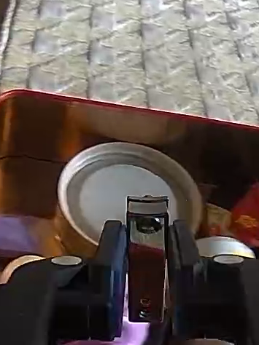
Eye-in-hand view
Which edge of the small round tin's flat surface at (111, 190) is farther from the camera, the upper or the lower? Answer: upper
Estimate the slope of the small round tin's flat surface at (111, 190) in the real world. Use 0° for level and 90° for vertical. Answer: 7 degrees
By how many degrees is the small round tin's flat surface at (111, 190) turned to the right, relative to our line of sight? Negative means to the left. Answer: 15
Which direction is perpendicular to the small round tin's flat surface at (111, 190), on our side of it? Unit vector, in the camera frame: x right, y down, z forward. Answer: (0.24, -0.56, -0.79)
